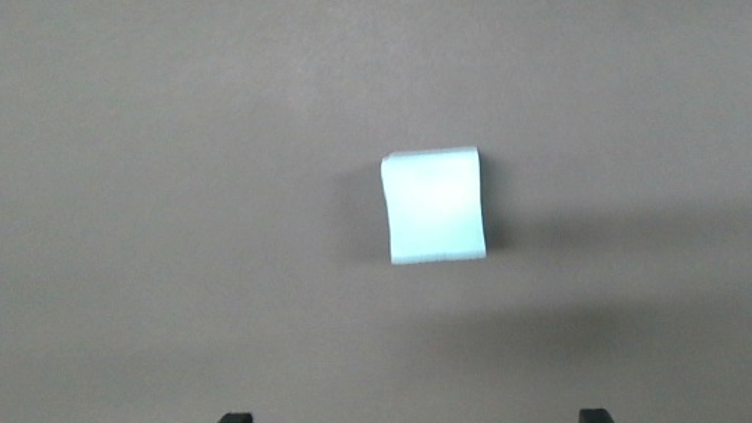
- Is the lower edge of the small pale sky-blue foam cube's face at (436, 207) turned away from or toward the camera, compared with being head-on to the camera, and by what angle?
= Away by 8°.
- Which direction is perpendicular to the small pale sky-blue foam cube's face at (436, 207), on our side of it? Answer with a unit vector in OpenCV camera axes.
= (-0.14, 0.15, -0.98)
